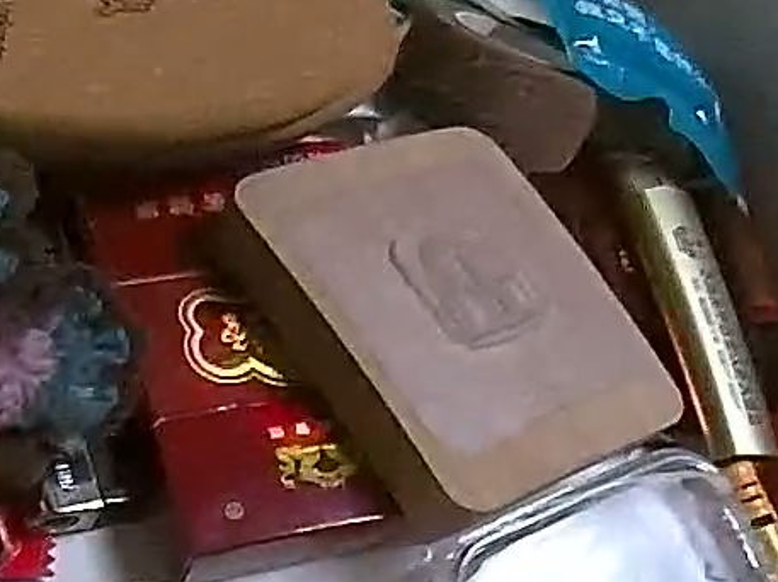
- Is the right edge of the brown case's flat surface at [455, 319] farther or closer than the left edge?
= Farther
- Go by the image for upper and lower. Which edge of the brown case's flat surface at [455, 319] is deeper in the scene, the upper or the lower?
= The upper edge
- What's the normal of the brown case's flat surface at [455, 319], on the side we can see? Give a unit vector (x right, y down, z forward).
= [0.37, -0.51, -0.78]
